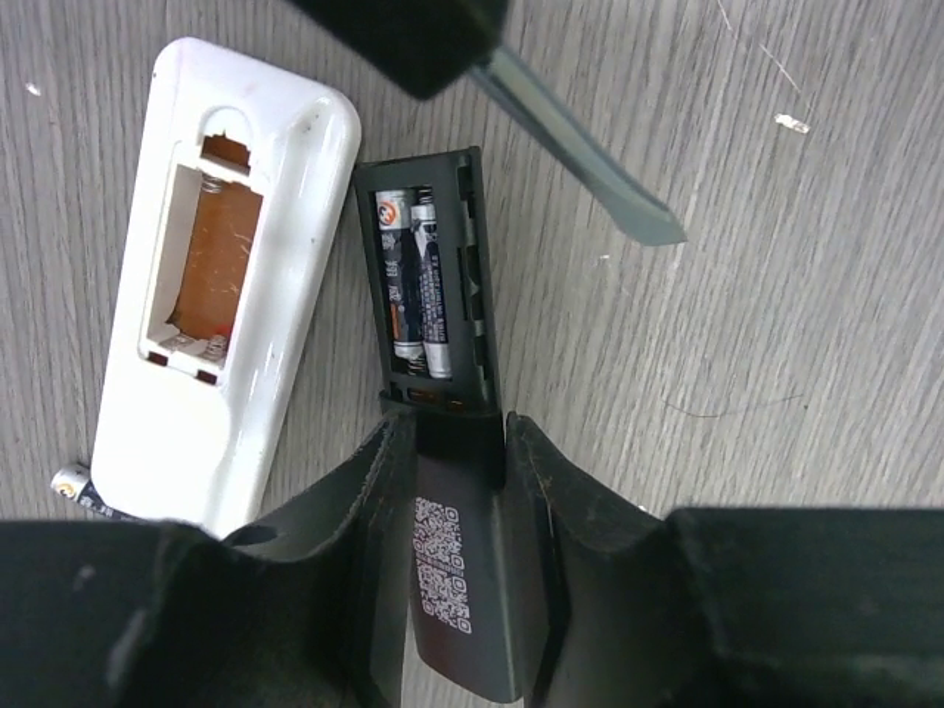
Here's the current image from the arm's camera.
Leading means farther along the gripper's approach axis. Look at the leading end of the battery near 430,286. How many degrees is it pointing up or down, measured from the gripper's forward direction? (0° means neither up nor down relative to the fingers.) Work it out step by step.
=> Ends: upper 422,189; lower 439,379
Axis, lower to upper (right, down, forward): x=-0.06, y=-0.94, z=-0.33
Fingers: x=-0.01, y=-0.77, z=0.64
Result: 59° up
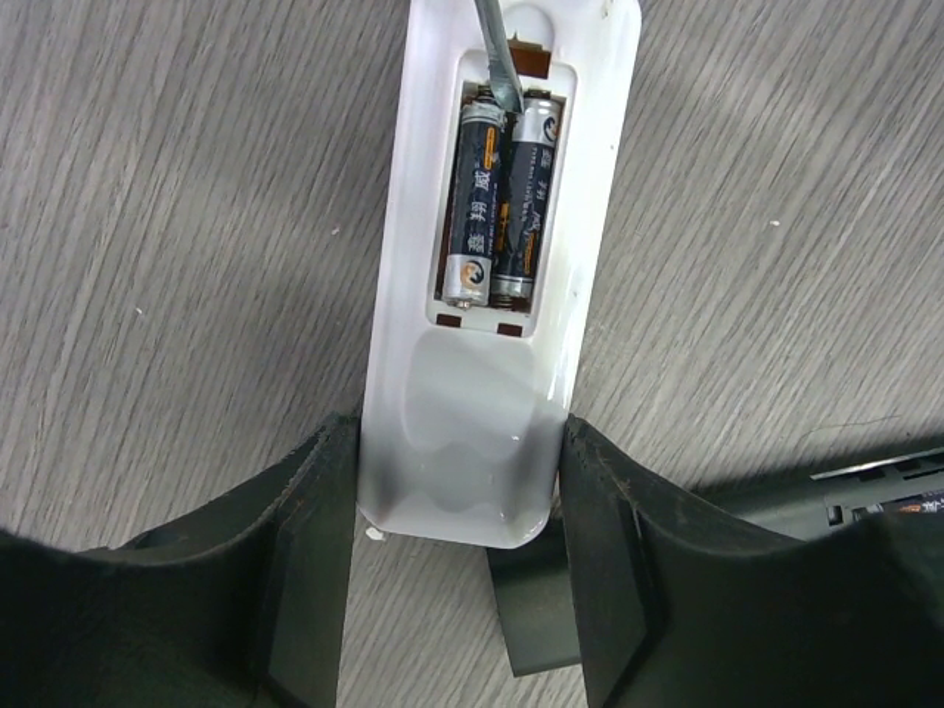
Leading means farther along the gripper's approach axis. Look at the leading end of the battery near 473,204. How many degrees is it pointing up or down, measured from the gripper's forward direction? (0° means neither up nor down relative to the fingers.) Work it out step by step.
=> Ends: upper 484,93; lower 464,307
Axis, lower to upper (right, down, forward): x=0.10, y=-0.99, z=-0.14
Fingers: x=-0.01, y=-0.77, z=0.64
Result: 48° up
